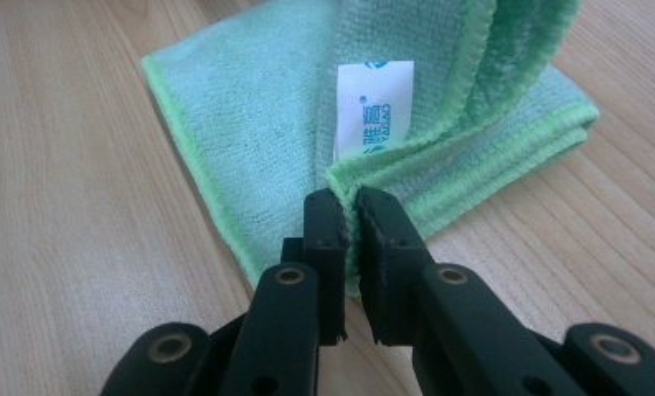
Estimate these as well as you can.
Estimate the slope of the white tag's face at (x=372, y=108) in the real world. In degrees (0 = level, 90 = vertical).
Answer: 35 deg
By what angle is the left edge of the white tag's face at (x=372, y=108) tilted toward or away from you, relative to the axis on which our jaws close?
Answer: away by 1 deg
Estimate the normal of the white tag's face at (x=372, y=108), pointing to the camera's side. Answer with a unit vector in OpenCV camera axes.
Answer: x=0.02, y=0.20, z=-0.98
